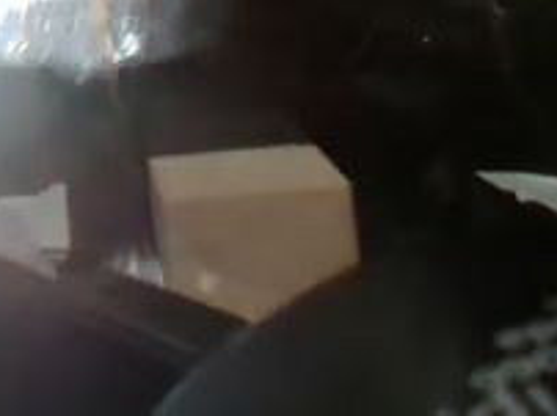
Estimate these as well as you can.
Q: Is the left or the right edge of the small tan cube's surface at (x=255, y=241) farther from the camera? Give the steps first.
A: Normal (right, down, forward): (0.17, 0.22, -0.96)
Result: The right edge.
